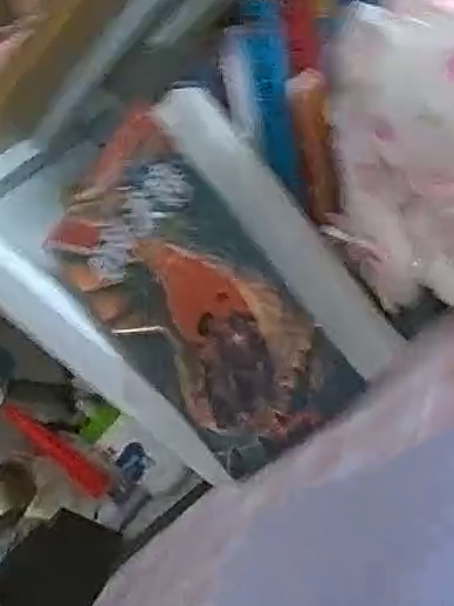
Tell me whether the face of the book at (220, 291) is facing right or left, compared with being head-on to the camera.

left

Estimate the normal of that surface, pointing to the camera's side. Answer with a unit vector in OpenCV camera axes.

(-0.61, 0.40, -0.68)

